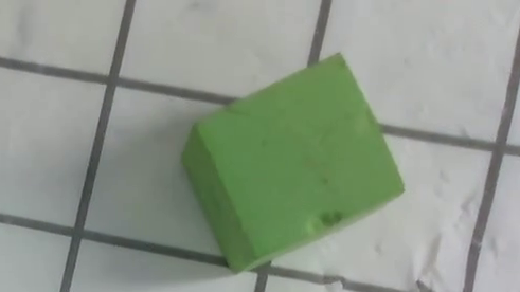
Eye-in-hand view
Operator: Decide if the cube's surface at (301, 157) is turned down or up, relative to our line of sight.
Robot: Up.
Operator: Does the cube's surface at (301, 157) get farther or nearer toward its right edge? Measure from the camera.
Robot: Farther.
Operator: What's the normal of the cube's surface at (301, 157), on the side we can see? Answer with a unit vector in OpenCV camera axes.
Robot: [0.16, -0.25, -0.95]
